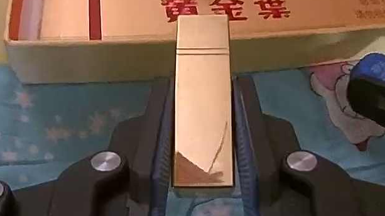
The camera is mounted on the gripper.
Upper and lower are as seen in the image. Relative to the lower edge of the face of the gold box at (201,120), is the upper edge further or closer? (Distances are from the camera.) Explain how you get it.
Normal (right, down, forward): x=-0.02, y=-0.30, z=-0.95
Result: Further.

